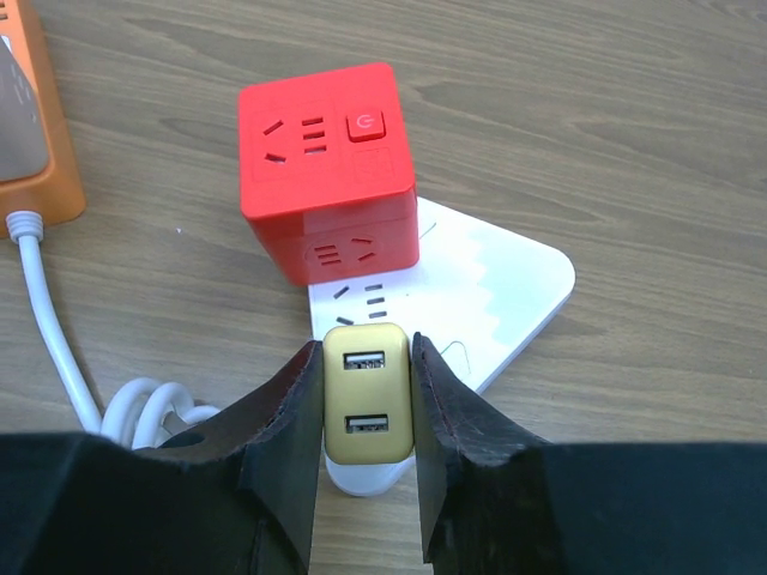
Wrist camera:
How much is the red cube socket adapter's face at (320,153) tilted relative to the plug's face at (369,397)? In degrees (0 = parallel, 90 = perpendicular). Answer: 6 degrees
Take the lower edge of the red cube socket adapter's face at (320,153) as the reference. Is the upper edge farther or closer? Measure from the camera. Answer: farther
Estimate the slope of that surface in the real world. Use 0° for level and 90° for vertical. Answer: 8 degrees
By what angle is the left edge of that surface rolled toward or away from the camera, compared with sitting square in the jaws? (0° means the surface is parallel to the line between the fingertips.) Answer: 0 degrees
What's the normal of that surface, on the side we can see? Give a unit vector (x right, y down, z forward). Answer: x=-0.01, y=-0.32, z=-0.95
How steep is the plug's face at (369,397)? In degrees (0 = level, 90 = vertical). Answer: 9 degrees
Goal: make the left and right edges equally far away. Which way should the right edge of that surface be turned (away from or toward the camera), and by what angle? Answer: turn it toward the camera by 1 degree
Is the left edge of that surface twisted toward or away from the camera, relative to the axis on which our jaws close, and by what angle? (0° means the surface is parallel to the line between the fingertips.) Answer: toward by 3 degrees
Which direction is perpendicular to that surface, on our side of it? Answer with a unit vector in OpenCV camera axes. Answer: x=0.05, y=-0.23, z=-0.97
